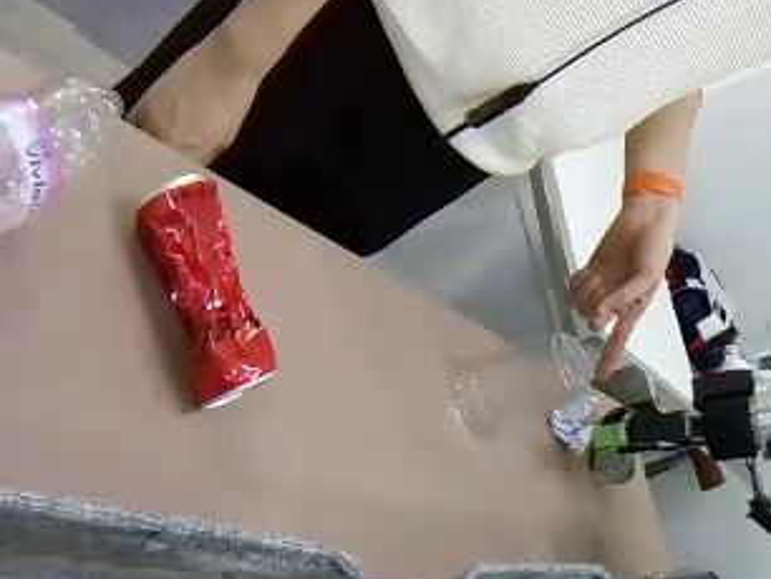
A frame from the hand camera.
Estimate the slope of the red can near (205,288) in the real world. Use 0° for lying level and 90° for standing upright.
1°.

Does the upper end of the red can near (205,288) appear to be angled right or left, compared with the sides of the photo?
Left.

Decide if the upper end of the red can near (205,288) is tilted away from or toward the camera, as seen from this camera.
Away.

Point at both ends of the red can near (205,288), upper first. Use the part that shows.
(170,182) and (246,392)

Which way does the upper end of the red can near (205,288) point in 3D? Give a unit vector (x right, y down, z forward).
[-0.39, -0.91, 0.16]

